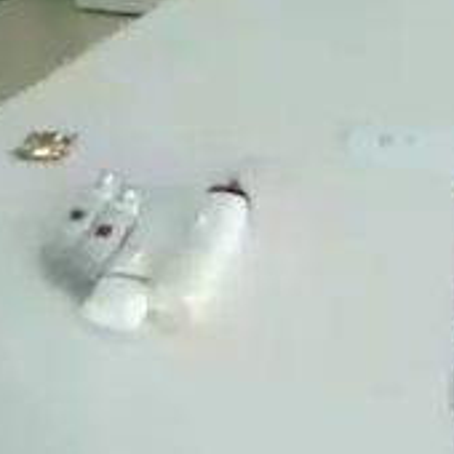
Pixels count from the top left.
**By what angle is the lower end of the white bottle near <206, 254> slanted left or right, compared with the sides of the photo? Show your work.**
Ends: lower <168, 322>; upper <242, 184>
Result: 28° left

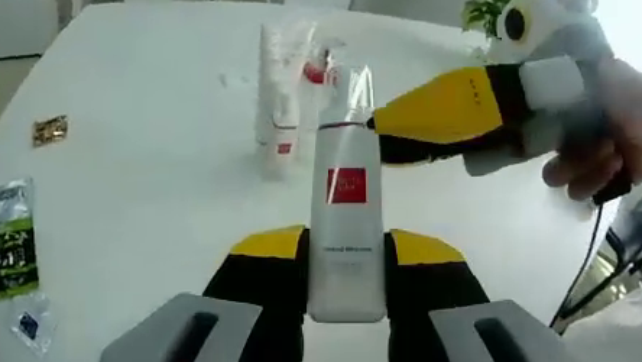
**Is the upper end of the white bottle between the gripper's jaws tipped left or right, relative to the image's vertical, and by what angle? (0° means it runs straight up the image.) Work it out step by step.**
Ends: upper <347, 67>; lower <346, 322>
Result: 0°

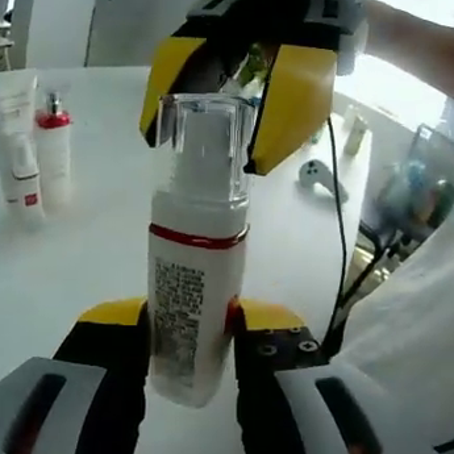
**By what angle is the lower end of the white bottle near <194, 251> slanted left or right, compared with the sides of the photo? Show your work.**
Ends: lower <186, 405>; upper <202, 94>
Result: 3° left

